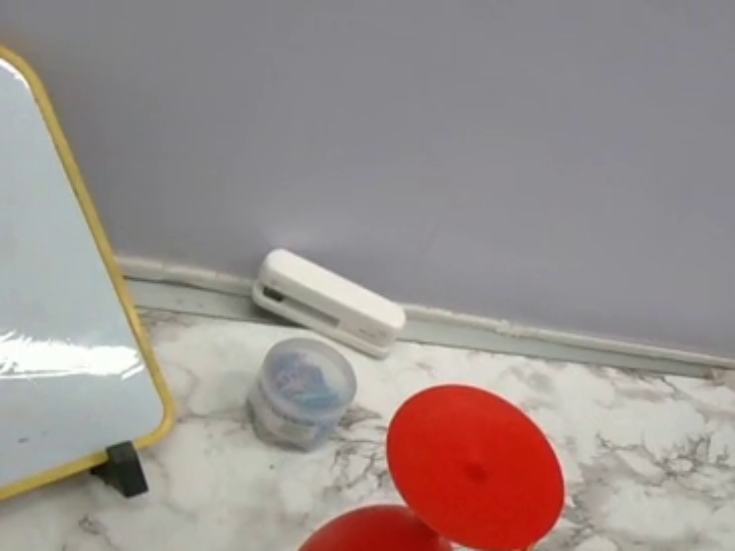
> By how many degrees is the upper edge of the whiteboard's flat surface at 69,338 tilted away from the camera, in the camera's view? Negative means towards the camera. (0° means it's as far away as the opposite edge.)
3
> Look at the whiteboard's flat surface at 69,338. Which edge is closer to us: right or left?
left
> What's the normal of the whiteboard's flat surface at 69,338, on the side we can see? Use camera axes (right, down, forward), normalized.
[0.61, -0.10, -0.79]
